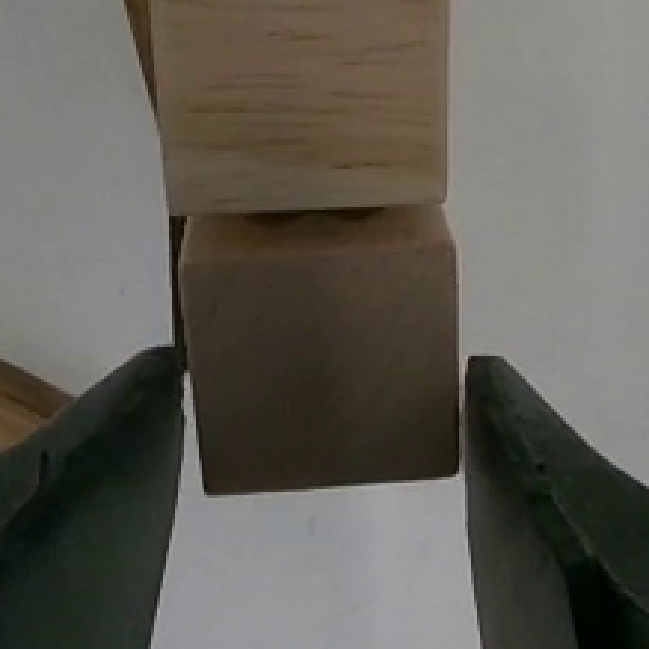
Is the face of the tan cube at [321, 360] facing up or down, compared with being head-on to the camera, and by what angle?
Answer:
down by 29°
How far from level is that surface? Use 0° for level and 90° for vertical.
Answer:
2°
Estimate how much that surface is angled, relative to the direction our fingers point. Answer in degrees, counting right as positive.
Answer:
4
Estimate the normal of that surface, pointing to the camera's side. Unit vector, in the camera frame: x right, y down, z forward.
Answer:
[0.01, 0.46, -0.89]
